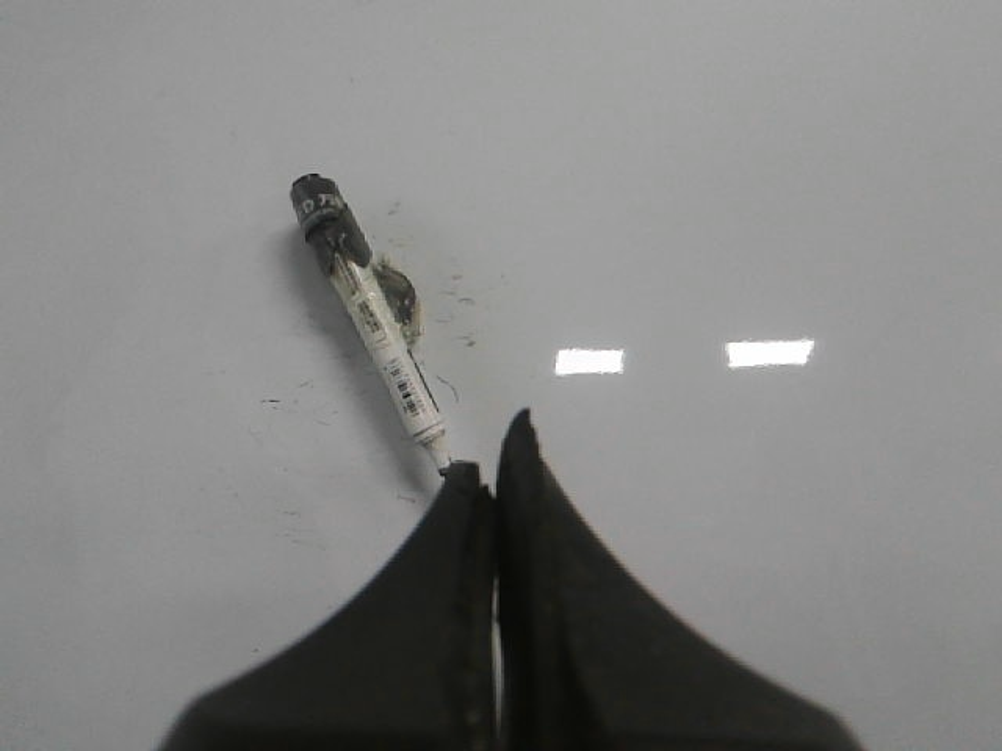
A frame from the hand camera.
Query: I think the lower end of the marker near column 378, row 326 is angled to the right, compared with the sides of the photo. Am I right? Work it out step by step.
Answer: Ends: lower column 446, row 472; upper column 307, row 174
Result: yes
